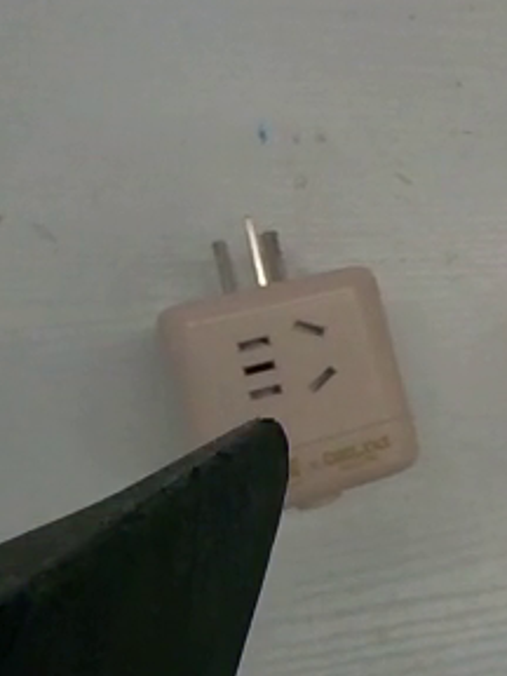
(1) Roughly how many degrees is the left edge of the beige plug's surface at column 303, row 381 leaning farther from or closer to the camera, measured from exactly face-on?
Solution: closer by 8°
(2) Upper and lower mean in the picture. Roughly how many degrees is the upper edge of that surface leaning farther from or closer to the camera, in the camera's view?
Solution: farther by 2°
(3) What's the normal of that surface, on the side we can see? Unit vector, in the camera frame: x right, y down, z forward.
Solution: [0.08, -0.07, -0.99]
